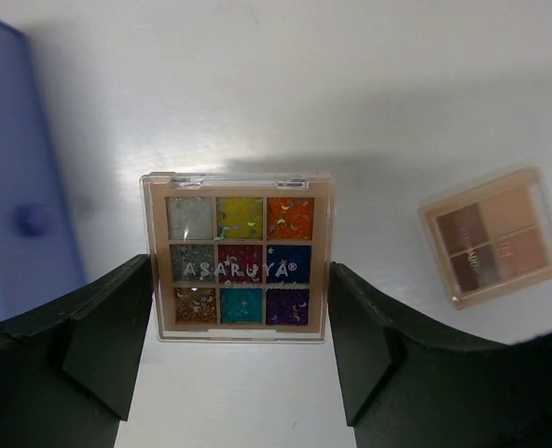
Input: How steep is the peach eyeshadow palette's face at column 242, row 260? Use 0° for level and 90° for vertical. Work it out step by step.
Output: Normal (right, down, forward): (0.02, 0.29, -0.96)
Up: (-0.03, 0.18, -0.98)
Result: 7°
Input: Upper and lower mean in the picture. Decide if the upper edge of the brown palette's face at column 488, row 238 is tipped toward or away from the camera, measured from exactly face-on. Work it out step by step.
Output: Normal (right, down, forward): (-0.02, 0.16, -0.99)
Result: toward the camera
